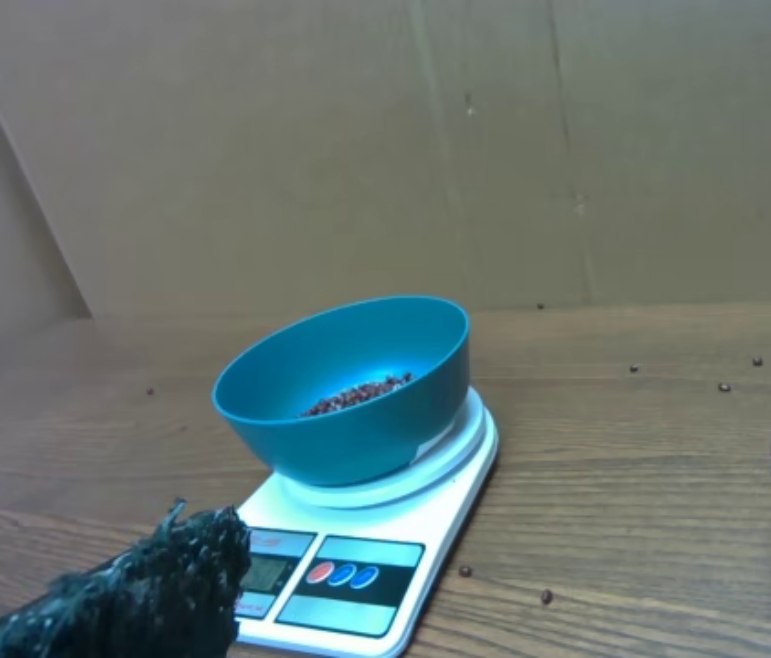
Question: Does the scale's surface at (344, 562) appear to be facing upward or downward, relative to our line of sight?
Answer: Up

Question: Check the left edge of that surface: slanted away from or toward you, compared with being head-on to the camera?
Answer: Away

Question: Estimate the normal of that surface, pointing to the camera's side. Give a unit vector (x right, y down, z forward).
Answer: [-0.30, -0.84, -0.45]

